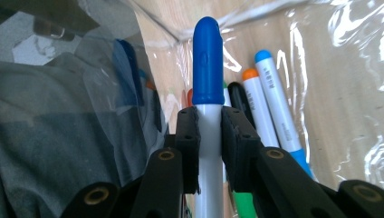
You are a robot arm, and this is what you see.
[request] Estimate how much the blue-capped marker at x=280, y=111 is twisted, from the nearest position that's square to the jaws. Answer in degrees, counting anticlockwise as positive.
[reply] 19
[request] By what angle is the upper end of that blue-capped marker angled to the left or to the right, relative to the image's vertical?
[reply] To the left by 19°
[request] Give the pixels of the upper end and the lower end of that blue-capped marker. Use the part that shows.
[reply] x=259, y=51 and x=303, y=177
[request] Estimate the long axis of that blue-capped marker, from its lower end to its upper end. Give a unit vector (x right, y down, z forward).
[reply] x=-0.29, y=-0.95, z=0.11
